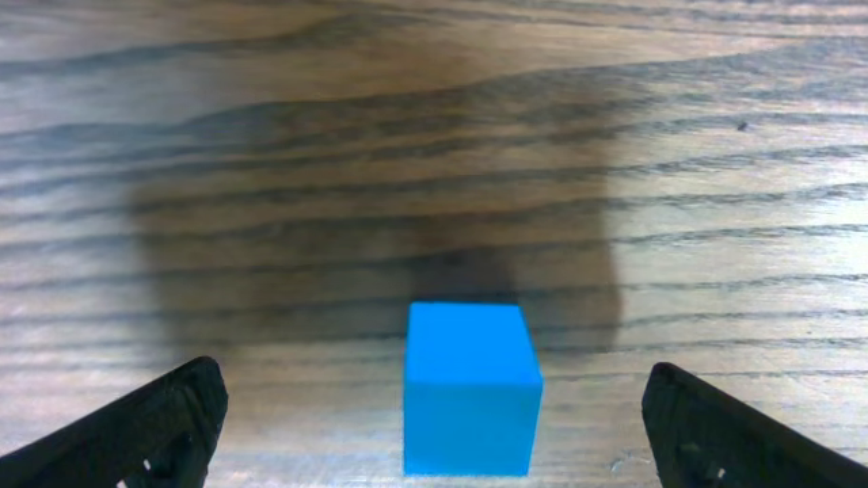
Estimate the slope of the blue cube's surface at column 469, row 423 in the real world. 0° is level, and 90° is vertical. 7 degrees
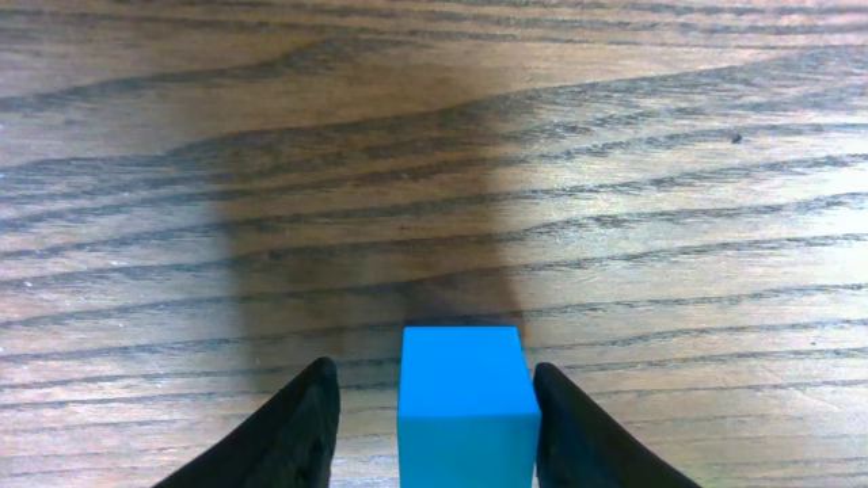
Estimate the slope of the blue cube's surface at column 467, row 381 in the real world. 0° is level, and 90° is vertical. 90 degrees
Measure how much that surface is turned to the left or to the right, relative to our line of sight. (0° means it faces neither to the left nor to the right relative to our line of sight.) 4 degrees to the right
